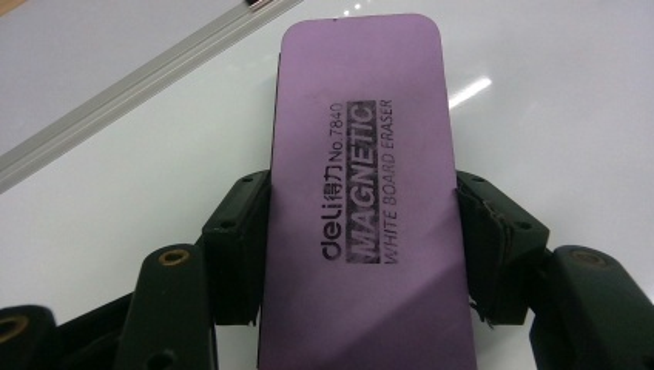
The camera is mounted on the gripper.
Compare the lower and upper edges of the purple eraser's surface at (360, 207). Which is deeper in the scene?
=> the upper edge
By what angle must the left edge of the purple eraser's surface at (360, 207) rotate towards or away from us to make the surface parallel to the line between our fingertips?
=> turn it 5 deg towards us
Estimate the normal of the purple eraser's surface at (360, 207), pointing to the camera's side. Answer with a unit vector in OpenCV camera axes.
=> [-0.09, -0.32, -0.94]
